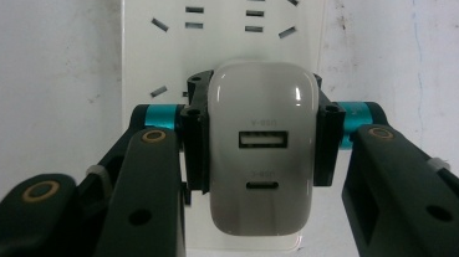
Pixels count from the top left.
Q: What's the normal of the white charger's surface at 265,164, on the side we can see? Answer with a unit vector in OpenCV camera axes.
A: [0.02, 0.31, -0.95]
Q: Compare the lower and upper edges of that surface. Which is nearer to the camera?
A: Upper.
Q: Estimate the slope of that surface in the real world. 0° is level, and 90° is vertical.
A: 4 degrees.
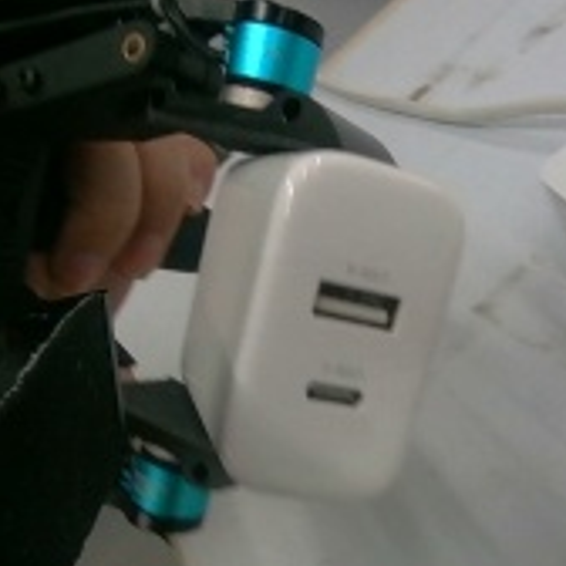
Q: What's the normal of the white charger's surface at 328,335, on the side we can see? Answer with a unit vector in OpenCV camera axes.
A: [0.07, 0.14, -0.99]
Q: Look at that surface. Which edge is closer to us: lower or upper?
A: Upper.
